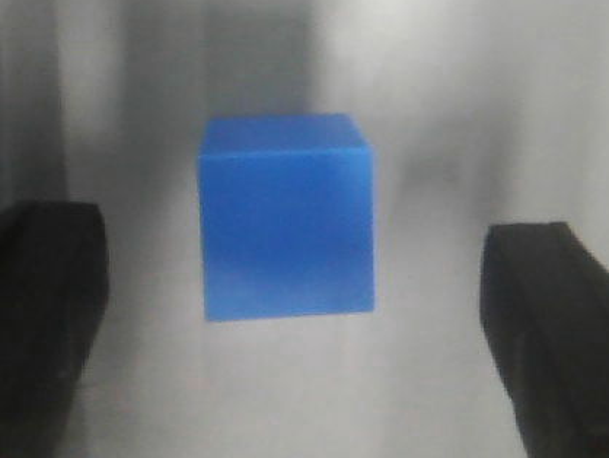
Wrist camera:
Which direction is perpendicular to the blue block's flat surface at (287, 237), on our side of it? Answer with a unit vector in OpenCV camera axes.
(0.11, 0.26, -0.96)

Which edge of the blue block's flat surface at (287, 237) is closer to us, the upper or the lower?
Upper.

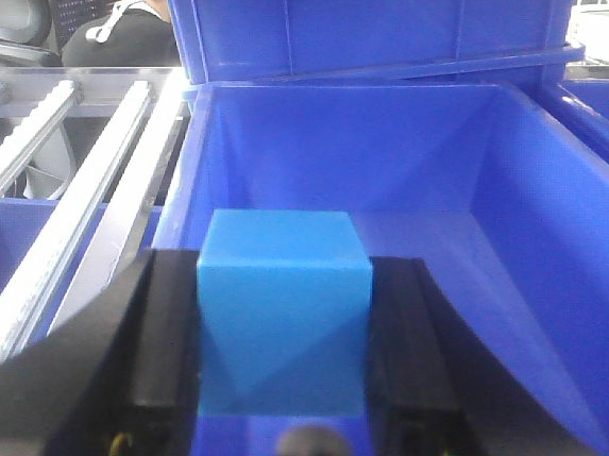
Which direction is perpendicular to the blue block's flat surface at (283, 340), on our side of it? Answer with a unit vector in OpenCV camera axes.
(0.05, 0.43, -0.90)

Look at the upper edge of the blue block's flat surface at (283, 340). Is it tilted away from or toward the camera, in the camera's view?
Toward.

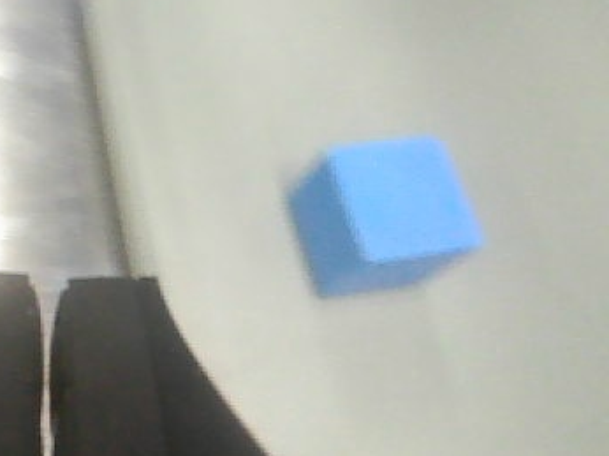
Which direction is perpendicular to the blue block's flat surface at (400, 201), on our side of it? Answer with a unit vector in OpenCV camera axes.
(0.34, -0.43, -0.84)

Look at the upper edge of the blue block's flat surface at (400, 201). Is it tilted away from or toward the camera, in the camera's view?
Away.

